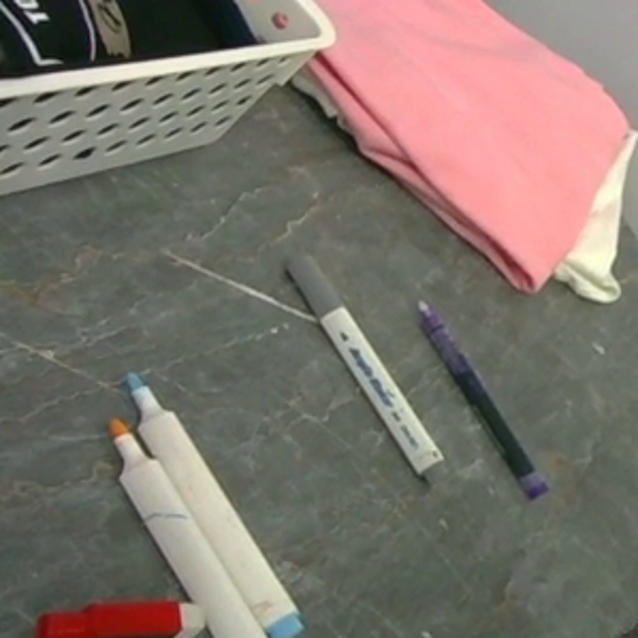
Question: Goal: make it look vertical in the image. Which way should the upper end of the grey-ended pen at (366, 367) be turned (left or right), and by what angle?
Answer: Turn it right by 33 degrees.

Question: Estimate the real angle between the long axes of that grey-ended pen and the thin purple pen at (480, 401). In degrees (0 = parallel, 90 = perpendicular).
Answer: 3 degrees.

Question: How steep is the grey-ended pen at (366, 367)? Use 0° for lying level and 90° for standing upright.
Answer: 0 degrees.

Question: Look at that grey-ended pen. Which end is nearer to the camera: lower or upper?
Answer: The lower end.

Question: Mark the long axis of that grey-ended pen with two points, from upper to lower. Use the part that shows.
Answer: (294, 257) and (434, 470)

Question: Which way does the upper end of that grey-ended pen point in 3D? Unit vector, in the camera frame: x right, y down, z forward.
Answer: x=-0.46, y=-0.81, z=0.35

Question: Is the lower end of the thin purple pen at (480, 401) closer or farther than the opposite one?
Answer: Closer.

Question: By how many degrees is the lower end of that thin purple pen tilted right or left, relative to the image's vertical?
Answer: Right by 32 degrees.

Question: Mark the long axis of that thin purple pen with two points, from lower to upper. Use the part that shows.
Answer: (540, 495) and (418, 302)

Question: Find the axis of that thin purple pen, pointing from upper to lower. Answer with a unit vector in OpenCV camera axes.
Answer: x=0.43, y=0.81, z=-0.39

